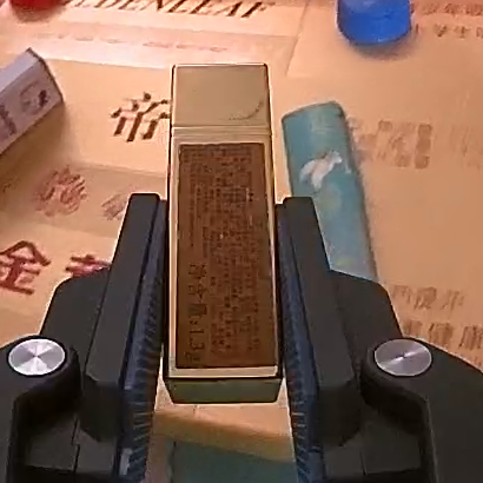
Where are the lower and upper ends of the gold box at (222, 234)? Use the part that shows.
(223, 403) and (222, 63)
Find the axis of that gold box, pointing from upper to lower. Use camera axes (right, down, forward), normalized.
(0.02, 0.87, -0.49)
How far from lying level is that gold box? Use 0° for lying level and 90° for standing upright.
2°
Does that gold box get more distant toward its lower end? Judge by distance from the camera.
no
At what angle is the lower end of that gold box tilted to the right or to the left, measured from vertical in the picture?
0°
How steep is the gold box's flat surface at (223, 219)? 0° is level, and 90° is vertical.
4°
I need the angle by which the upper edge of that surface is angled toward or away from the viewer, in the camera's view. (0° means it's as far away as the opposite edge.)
away from the viewer by 31°
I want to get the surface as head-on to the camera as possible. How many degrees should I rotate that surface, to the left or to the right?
turn it to the right by 4°
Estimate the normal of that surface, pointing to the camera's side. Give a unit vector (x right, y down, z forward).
(-0.04, -0.49, -0.87)
